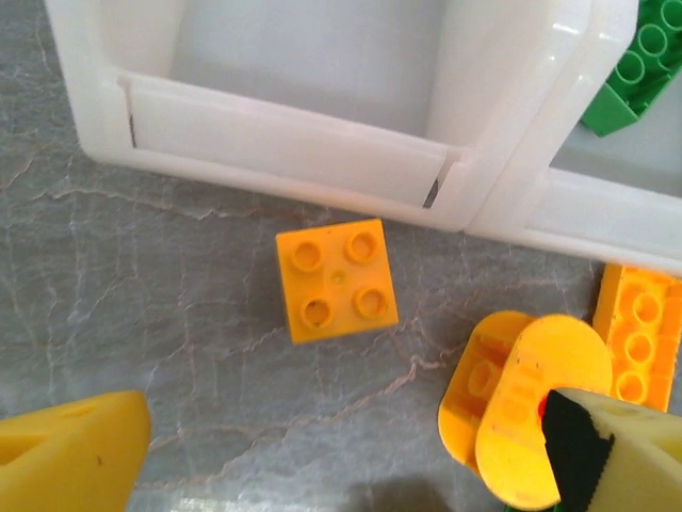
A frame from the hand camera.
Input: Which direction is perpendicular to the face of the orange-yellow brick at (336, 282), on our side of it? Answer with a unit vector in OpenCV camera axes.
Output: (0.16, -0.08, -0.98)
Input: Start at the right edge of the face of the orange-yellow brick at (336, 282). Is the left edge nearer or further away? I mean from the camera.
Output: Nearer.
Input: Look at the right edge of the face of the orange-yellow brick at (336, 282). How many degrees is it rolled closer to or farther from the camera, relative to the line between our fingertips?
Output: 10° farther.
